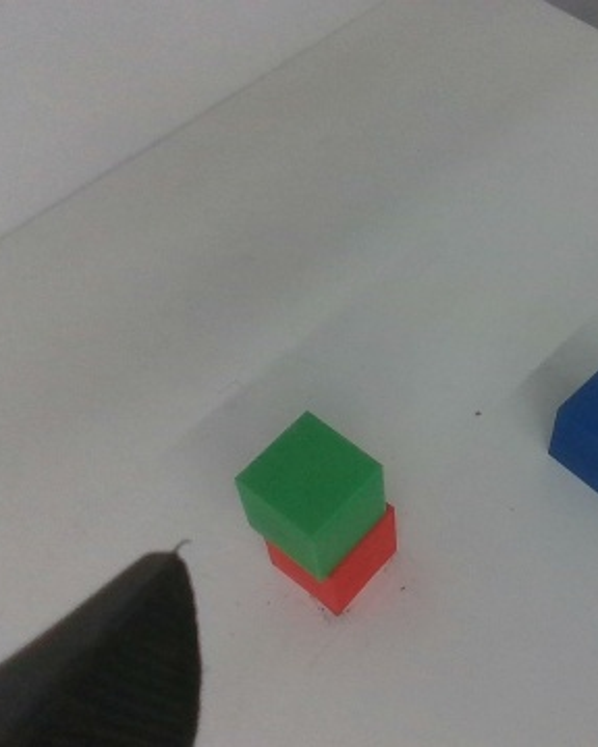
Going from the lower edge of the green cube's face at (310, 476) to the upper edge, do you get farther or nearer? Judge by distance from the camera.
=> Farther.
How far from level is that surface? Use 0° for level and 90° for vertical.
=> 6 degrees.
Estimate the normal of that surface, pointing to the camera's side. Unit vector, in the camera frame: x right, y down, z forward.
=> [-0.13, -0.50, -0.86]
